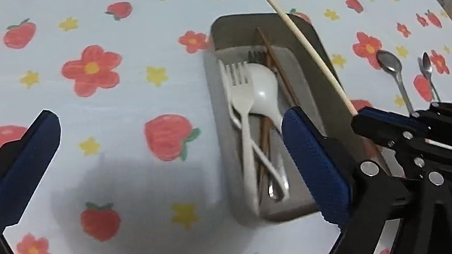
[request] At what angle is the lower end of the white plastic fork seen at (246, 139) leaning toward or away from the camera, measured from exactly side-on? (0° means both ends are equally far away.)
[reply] toward by 15 degrees
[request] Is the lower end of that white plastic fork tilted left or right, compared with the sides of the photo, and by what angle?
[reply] right by 5 degrees
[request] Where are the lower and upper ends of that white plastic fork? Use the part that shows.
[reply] (251, 214) and (238, 62)
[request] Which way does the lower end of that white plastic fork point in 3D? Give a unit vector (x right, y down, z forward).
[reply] [0.07, 0.96, -0.29]
